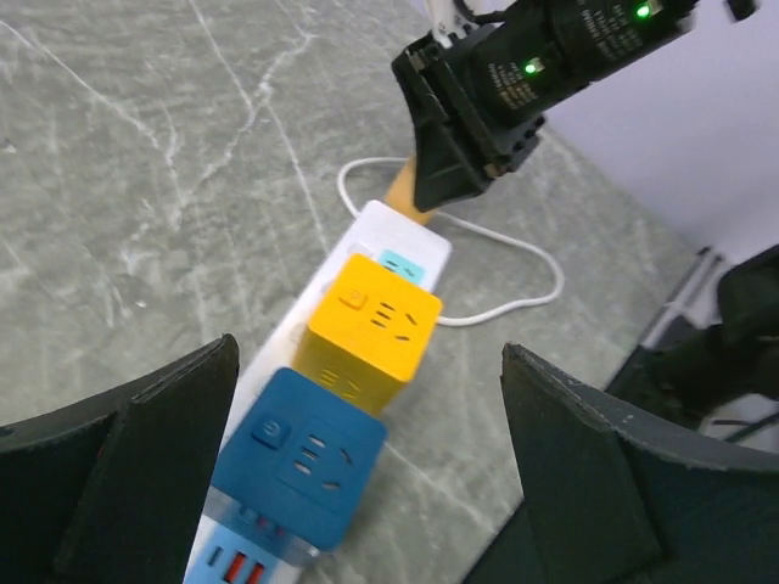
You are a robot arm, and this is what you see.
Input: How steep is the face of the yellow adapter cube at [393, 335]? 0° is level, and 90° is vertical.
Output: 4 degrees
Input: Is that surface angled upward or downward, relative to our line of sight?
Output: Up
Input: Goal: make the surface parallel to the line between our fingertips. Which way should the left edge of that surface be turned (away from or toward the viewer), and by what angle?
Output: Turn it 18 degrees away from the viewer
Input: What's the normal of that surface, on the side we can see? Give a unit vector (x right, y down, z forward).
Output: (0.32, -0.53, -0.79)
